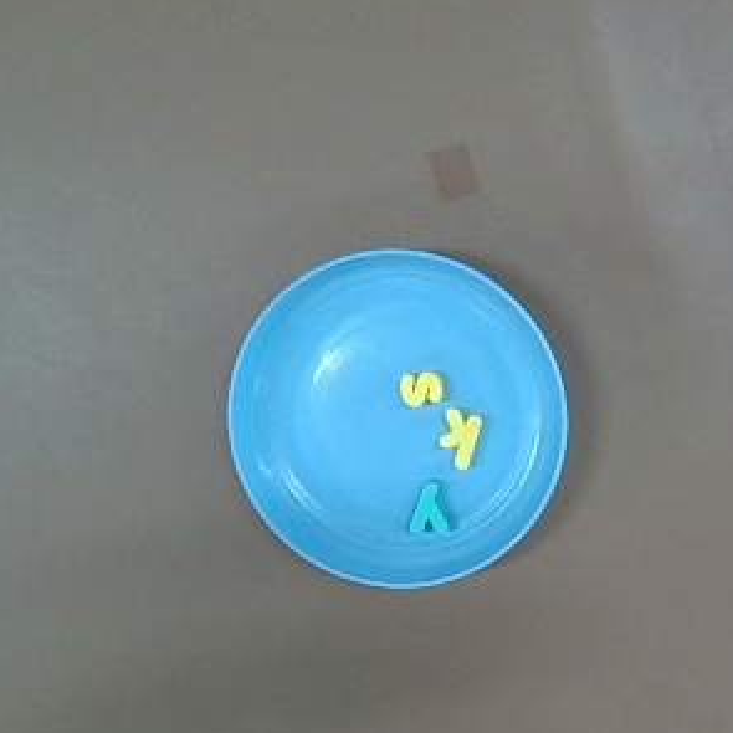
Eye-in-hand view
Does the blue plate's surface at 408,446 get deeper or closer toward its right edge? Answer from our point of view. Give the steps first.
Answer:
Normal (right, down, forward): x=-0.24, y=0.08, z=-0.97
Result: Closer
